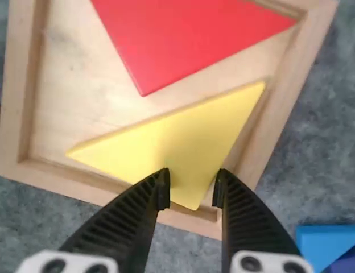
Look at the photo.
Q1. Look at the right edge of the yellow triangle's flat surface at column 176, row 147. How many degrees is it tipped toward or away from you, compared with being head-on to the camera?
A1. 4° toward

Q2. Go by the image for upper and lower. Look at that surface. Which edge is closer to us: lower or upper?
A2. upper

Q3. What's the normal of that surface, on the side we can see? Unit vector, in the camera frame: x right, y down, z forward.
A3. x=-0.07, y=0.33, z=-0.94

